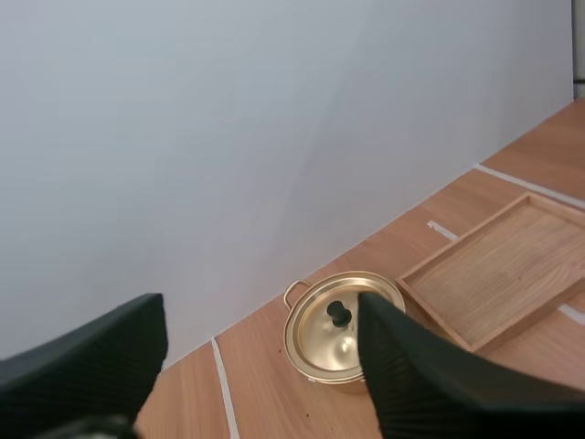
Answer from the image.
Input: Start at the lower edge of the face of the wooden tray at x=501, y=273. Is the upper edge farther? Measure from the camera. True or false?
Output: true
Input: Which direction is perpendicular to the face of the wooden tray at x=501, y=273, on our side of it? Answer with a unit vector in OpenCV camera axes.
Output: x=-0.44, y=-0.74, z=-0.52
